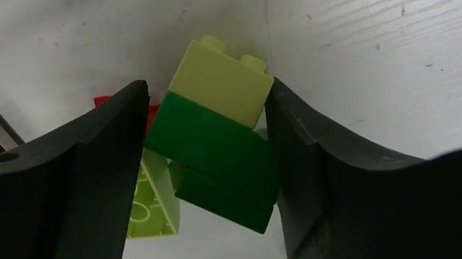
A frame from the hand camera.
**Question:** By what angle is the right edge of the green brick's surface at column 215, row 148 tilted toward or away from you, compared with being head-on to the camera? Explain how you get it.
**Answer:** Normal (right, down, forward): (0.08, 0.07, -0.99)
Result: away by 2 deg

